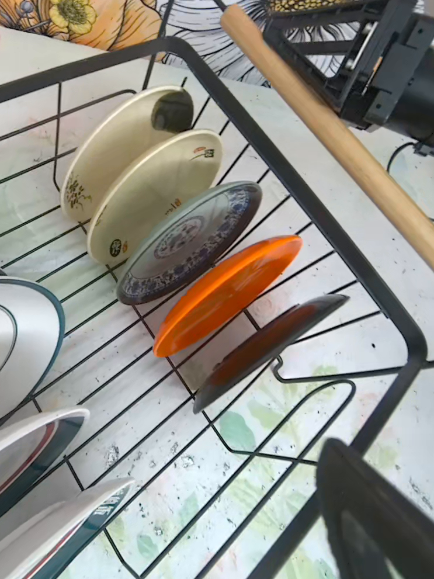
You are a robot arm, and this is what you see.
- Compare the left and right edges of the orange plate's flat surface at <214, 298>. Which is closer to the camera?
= Left
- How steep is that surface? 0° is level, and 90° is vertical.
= 79°
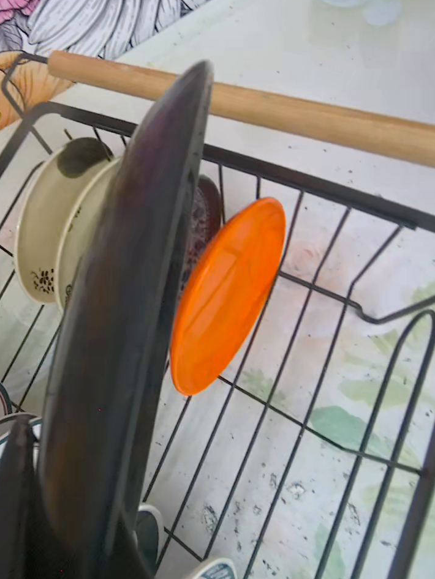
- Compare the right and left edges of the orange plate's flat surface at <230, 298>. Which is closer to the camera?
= Left
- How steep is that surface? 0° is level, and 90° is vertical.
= 75°
